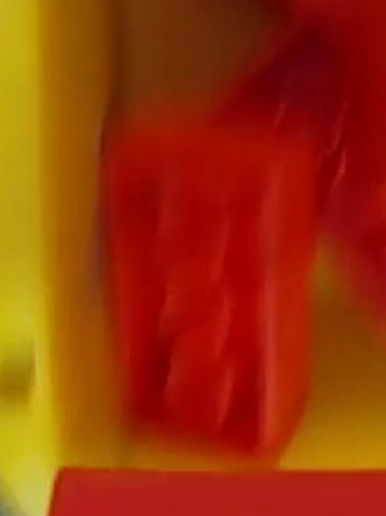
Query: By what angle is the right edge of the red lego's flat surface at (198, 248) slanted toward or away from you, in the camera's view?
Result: Toward me by 15°.
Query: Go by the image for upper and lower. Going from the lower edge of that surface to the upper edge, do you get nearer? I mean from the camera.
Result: Yes.
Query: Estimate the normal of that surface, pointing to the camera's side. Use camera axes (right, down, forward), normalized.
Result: (-0.24, 0.38, -0.89)
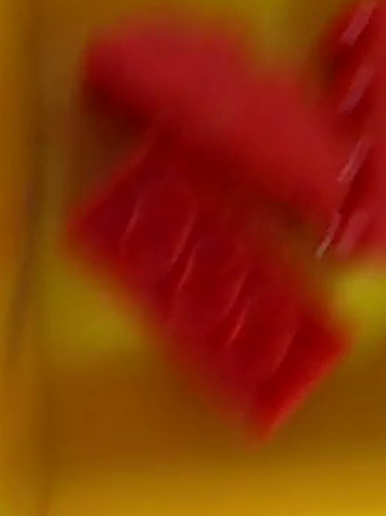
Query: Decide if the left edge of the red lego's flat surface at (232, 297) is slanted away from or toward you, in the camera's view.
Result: Toward me.
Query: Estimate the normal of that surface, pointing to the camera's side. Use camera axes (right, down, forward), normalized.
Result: (0.15, -0.03, -0.99)
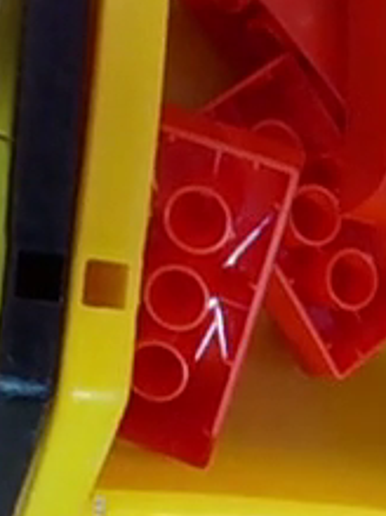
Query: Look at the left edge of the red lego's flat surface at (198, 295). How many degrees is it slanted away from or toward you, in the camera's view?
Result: Away from me by 9°.
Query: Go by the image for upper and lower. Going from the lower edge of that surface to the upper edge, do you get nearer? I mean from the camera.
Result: Yes.
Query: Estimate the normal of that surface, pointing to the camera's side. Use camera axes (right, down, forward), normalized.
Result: (-0.15, 0.24, -0.96)
